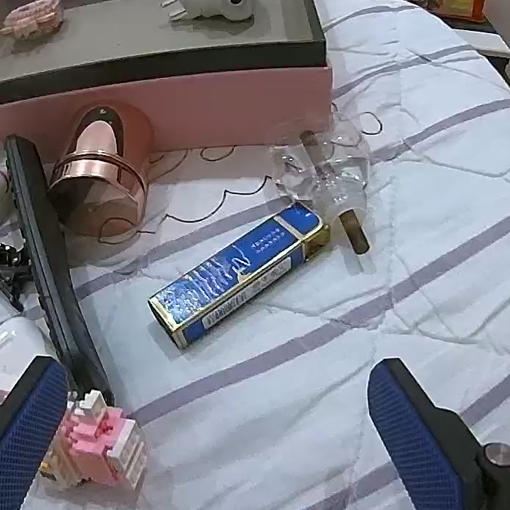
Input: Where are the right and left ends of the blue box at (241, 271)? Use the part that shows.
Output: (319, 213) and (162, 328)
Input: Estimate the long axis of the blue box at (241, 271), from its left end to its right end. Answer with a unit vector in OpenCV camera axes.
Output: [0.76, -0.56, 0.33]
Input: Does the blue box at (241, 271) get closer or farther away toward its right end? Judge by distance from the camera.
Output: Farther away
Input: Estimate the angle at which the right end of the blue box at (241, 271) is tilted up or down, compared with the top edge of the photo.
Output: 36° up
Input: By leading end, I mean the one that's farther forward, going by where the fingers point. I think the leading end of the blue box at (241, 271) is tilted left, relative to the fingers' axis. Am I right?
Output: No
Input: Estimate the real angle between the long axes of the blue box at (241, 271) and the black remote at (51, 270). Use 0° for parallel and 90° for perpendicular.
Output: 78°
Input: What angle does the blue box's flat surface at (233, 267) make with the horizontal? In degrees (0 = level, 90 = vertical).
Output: 3°
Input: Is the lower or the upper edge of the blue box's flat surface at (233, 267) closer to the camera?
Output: Lower
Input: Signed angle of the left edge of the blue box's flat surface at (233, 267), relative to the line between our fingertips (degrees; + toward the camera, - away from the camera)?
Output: -5
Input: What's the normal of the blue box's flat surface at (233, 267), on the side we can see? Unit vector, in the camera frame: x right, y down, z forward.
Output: [-0.01, -0.53, -0.85]
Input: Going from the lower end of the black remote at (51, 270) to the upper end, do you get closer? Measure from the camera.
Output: No
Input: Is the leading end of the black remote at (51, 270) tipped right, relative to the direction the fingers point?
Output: No
